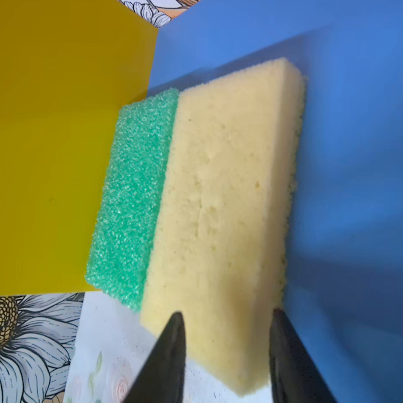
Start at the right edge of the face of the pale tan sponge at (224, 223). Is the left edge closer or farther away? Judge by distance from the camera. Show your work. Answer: Normal (right, down, forward): (-0.74, -0.14, -0.65)
Result: Farther away.
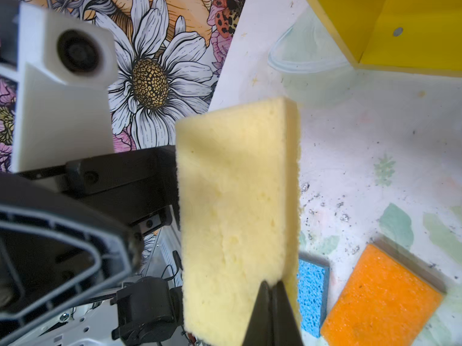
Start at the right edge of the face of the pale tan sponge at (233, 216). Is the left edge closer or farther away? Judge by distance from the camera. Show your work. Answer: Normal (right, down, forward): (-0.63, 0.02, -0.77)
Result: Farther away.
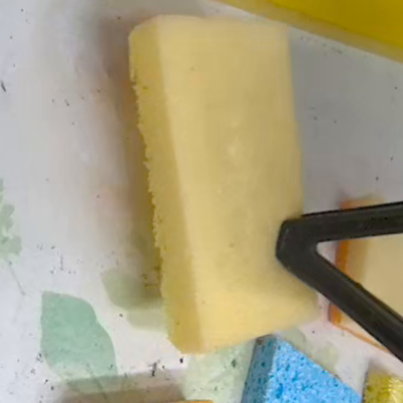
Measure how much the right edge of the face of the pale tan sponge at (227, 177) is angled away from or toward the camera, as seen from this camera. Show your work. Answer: Normal (right, down, forward): (0.69, -0.14, -0.70)
Result: Away from the camera by 47°.
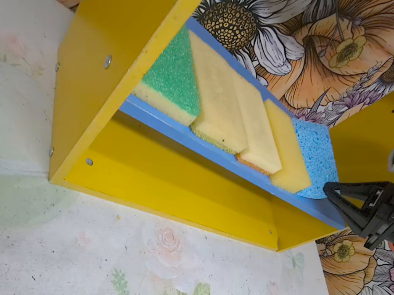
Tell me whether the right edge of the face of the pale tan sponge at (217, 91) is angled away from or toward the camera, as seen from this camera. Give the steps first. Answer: Normal (right, down, forward): (0.70, -0.50, -0.51)
Result: Away from the camera.
